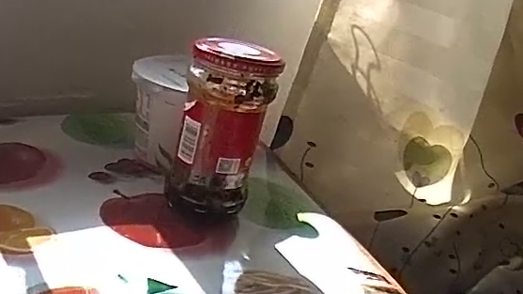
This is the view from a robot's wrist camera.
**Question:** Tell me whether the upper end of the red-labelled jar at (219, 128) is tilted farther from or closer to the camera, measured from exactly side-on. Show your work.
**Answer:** Ends: upper (240, 40); lower (199, 217)
Axis, lower to upper (right, down, forward): x=0.24, y=-0.91, z=-0.34
Result: closer

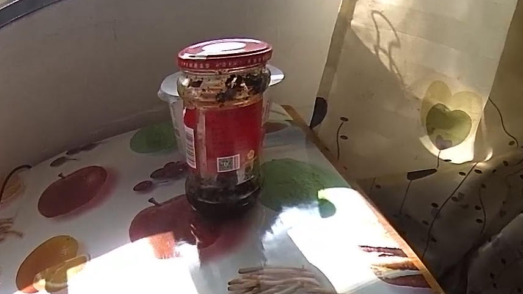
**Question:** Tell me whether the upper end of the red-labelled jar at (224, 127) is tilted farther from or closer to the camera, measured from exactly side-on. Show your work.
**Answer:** Ends: upper (226, 38); lower (228, 217)
Axis, lower to upper (right, down, forward): x=0.00, y=-0.90, z=-0.44
Result: closer

